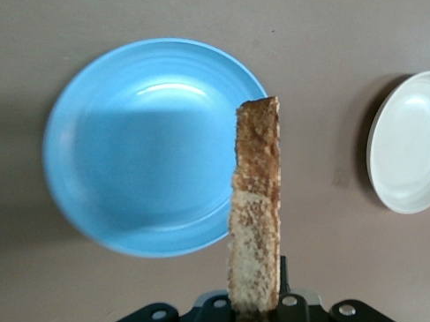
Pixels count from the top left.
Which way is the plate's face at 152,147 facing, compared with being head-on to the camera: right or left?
Right
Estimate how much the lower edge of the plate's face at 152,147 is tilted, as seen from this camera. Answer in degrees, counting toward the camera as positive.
-11
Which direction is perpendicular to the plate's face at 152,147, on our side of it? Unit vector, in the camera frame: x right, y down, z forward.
[0.34, 0.22, -0.91]
